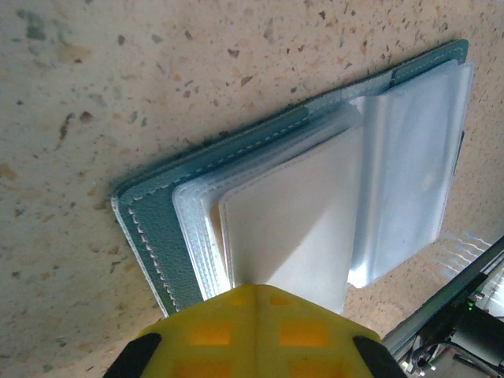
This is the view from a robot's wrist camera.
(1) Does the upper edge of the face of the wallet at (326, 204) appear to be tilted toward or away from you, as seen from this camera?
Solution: Toward me.
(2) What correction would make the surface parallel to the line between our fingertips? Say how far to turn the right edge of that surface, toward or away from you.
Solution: Turn it 37° toward me.
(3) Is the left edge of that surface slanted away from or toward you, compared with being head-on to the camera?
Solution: Toward me.
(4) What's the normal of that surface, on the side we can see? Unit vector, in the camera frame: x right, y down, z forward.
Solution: [0.59, 0.35, -0.72]
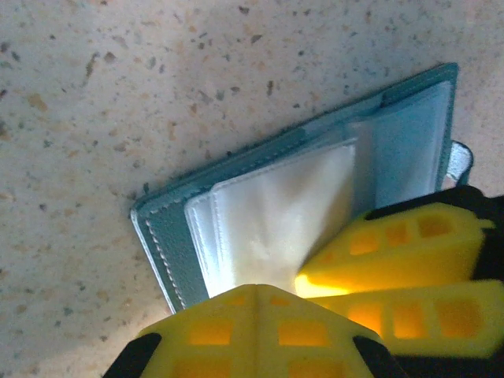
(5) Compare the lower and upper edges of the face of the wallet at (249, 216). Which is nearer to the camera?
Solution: The upper edge.
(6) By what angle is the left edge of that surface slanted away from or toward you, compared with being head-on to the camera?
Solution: 31° toward me.
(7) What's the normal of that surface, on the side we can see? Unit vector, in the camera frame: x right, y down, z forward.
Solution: [0.49, 0.30, -0.82]
